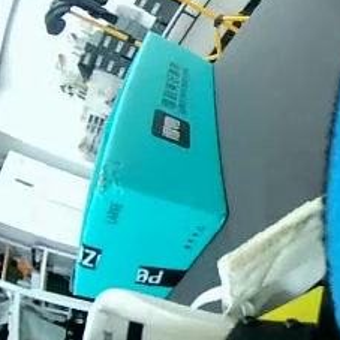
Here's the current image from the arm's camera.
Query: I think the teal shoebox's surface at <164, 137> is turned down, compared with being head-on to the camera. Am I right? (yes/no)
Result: no
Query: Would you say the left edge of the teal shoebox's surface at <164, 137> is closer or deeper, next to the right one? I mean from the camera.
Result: closer
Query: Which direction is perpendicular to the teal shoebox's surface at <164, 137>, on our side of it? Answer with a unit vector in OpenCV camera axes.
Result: (0.40, -0.65, -0.65)
